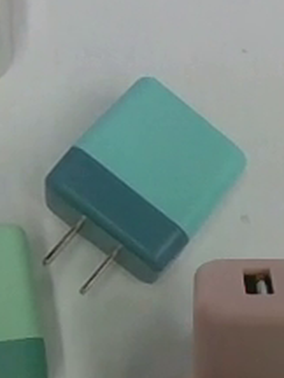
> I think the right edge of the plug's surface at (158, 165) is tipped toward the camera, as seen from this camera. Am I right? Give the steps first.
Normal (right, down, forward): (0.13, -0.33, -0.93)
Result: No
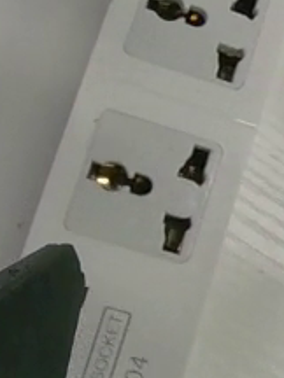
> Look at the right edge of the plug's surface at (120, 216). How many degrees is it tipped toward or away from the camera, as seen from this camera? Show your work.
Normal (right, down, forward): (0.02, -0.09, -1.00)
Result: 0°
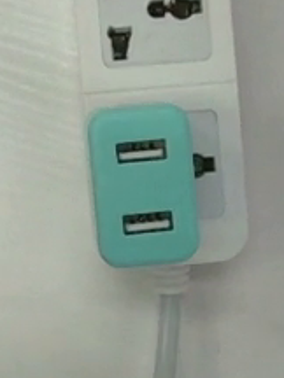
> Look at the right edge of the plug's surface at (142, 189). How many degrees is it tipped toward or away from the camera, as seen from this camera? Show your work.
Normal (right, down, forward): (0.09, 0.11, -0.99)
Result: 5° away
